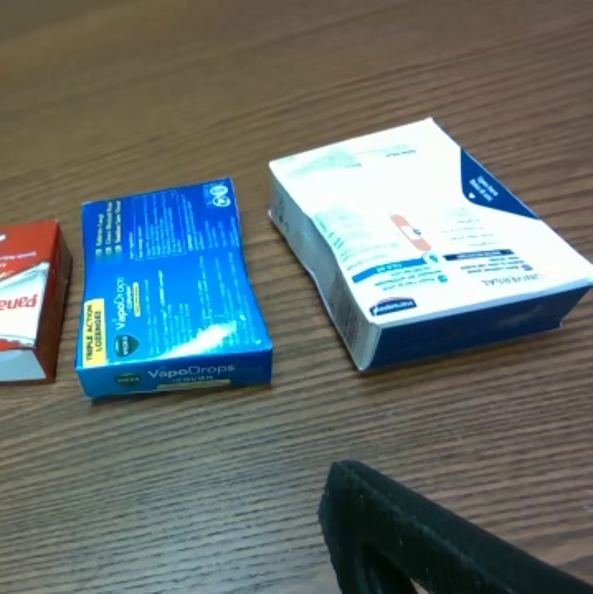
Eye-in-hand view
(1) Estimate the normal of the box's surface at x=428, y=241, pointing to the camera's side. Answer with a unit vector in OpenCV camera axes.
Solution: [0.09, -0.64, -0.76]
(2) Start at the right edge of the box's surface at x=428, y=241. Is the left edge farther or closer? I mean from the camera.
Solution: closer
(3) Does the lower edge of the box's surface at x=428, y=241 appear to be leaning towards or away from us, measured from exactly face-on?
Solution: towards us
